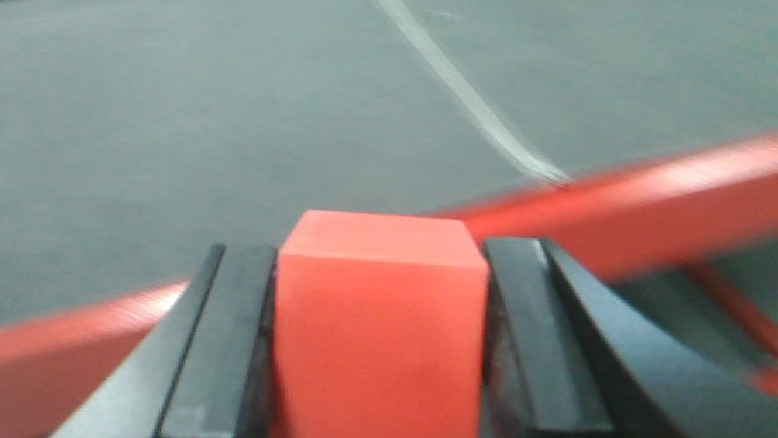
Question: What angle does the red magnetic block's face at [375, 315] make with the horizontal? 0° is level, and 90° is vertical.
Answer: 65°

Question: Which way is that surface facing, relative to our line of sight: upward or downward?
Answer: down

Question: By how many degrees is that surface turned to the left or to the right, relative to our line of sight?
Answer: left by 2°

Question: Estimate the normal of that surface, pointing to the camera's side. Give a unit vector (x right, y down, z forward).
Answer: (0.00, 0.27, -0.96)

